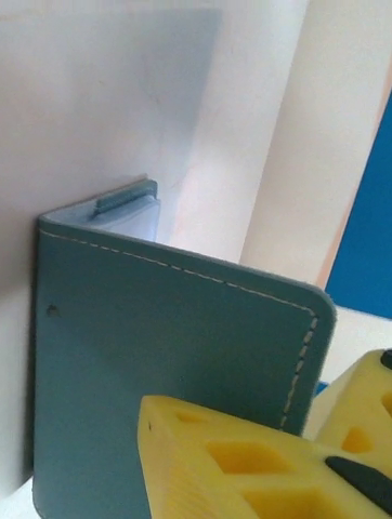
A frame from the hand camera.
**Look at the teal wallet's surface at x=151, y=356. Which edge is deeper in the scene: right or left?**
the left edge

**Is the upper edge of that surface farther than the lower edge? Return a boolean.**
false

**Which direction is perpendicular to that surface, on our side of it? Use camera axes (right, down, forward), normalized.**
(-0.46, 0.25, -0.85)

